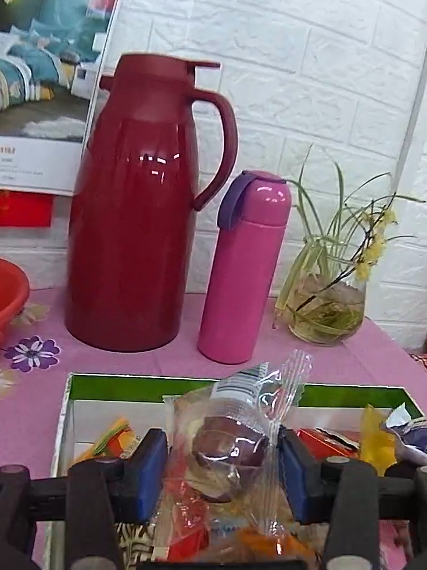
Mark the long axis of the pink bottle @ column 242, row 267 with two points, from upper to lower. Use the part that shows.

column 259, row 170 and column 225, row 364

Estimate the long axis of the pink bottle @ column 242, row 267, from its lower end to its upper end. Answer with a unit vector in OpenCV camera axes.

(0.13, -0.90, -0.43)

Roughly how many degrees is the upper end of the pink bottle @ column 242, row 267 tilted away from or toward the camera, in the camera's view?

24 deg toward the camera

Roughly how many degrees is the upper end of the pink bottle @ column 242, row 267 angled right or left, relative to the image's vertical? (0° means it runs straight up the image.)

10 deg right

